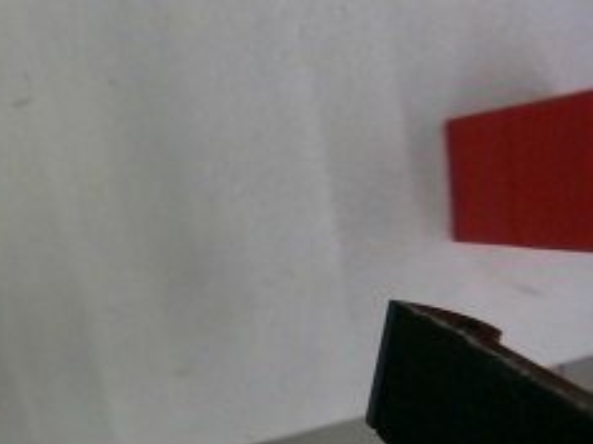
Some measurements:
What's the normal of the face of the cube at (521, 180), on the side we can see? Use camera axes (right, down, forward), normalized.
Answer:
x=-0.90, y=0.15, z=-0.41
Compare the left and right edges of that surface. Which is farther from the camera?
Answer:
left
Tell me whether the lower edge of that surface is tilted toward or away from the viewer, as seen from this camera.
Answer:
away
